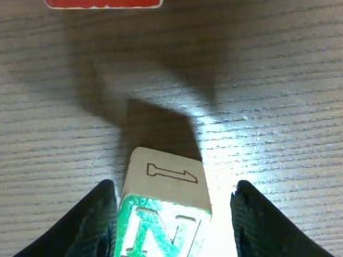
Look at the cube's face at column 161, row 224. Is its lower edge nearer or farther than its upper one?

Farther.

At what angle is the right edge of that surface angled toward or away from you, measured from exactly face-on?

2 degrees away.

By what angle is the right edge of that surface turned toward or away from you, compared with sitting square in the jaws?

4 degrees away.

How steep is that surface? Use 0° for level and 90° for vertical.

9 degrees.

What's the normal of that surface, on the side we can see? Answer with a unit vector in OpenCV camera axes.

x=0.06, y=0.29, z=-0.95

